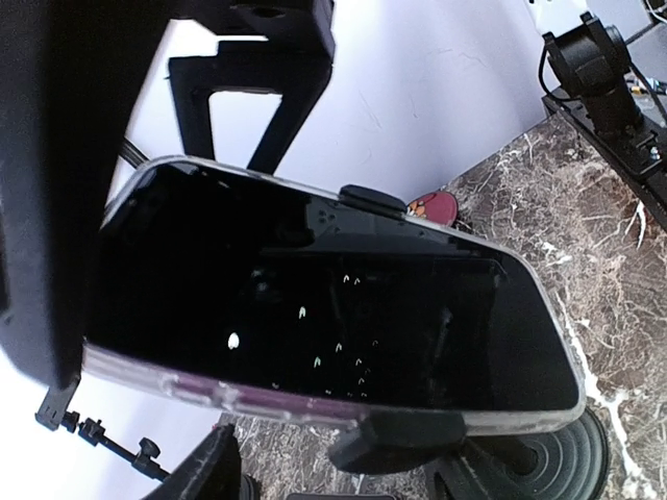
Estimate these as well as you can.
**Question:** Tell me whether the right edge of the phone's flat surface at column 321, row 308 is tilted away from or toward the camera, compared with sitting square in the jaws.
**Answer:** Away from the camera

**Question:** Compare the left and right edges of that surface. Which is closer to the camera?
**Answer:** The left edge

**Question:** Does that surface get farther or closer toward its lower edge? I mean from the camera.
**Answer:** Closer

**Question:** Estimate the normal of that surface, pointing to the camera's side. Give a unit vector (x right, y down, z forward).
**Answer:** [0.28, -0.67, -0.69]

